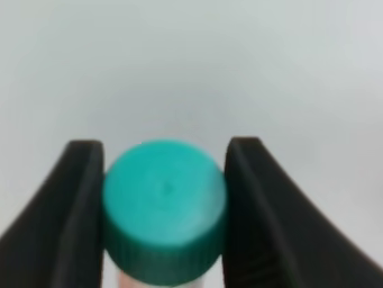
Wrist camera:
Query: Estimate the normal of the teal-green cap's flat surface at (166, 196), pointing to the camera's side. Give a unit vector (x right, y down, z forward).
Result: x=0.07, y=-0.68, z=-0.73
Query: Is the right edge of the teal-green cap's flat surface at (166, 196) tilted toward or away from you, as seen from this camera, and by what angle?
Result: Away by 4°.
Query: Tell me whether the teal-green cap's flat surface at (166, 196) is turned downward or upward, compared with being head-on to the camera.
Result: Up.
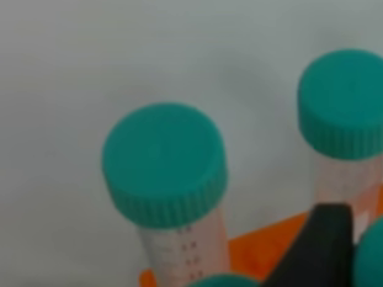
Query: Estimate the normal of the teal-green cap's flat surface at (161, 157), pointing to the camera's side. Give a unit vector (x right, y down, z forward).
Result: x=-0.08, y=-0.58, z=-0.81
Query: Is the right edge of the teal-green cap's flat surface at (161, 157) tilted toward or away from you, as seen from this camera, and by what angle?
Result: Toward by 8°.
